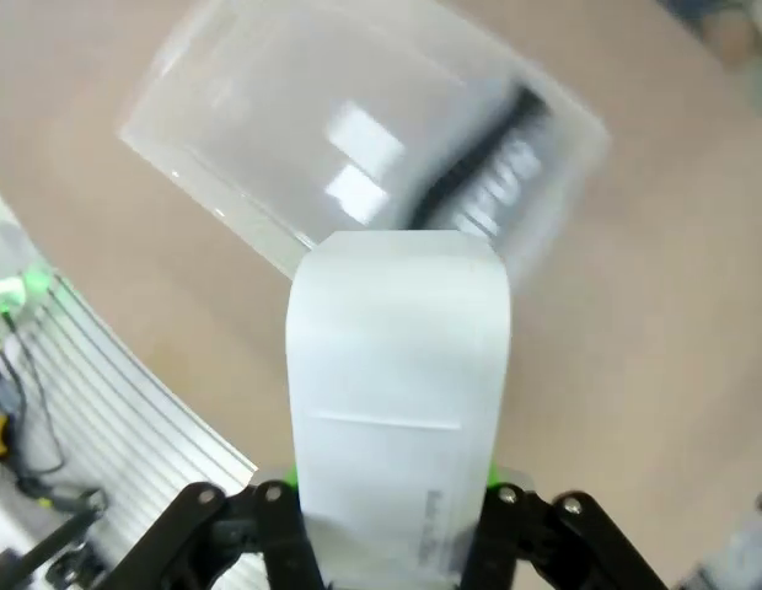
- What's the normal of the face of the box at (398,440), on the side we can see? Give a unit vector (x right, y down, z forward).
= (-0.09, 0.24, -0.97)
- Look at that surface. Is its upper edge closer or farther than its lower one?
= Closer.
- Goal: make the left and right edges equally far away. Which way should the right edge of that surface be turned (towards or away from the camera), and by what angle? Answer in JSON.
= {"turn": "away", "degrees": 4}
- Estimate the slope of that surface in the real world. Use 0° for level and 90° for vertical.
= 8 degrees.
